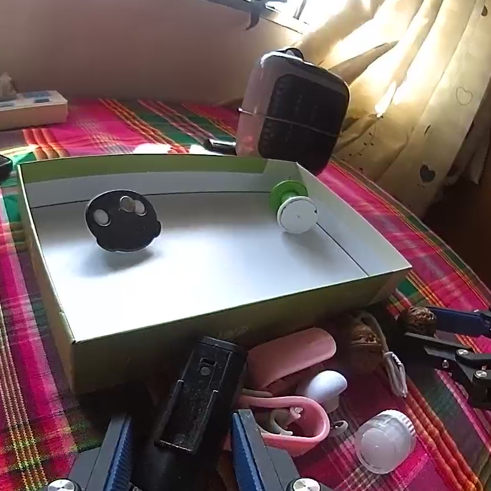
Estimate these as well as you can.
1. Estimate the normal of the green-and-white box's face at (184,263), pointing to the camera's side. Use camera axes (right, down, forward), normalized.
(0.35, -0.77, -0.53)
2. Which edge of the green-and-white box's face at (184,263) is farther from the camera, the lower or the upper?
upper
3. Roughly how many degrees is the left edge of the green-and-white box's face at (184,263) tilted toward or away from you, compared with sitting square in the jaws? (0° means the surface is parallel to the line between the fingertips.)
toward by 12°
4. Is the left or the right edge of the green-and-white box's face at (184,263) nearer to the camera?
left
